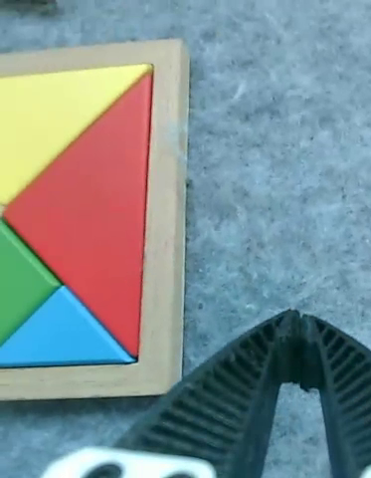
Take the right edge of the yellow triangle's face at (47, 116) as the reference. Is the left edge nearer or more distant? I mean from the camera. More distant
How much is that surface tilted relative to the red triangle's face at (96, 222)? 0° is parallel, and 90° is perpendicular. 1 degree
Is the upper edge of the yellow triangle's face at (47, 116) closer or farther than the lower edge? Farther
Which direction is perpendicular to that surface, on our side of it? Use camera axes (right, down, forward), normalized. [-0.35, -0.24, -0.91]
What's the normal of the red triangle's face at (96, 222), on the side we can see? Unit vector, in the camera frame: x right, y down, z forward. [-0.34, -0.23, -0.91]
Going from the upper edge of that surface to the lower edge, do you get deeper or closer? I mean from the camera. Closer
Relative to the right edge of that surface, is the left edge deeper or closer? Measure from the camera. Deeper
